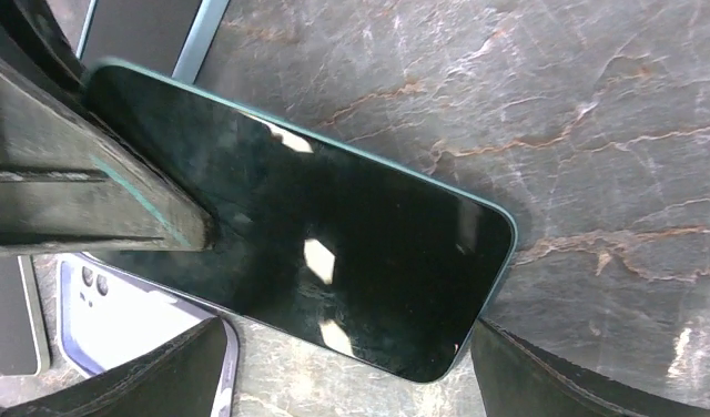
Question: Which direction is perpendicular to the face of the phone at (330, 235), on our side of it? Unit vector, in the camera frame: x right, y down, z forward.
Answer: [-0.13, 0.23, -0.96]

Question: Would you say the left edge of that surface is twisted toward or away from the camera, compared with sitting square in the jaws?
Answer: away

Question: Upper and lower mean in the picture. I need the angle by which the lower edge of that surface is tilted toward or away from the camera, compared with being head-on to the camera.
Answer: 17° away

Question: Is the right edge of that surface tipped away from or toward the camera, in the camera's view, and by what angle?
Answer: 11° toward

